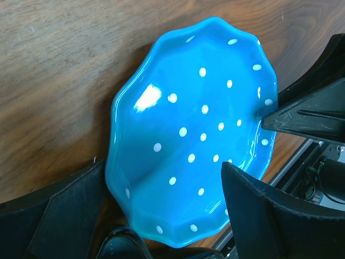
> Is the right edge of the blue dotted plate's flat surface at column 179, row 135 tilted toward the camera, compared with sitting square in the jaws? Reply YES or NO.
NO
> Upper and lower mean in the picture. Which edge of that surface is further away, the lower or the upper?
The lower edge.
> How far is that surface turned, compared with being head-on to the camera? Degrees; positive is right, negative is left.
38
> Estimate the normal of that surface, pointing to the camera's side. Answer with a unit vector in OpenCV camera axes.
[0.57, 0.21, -0.79]
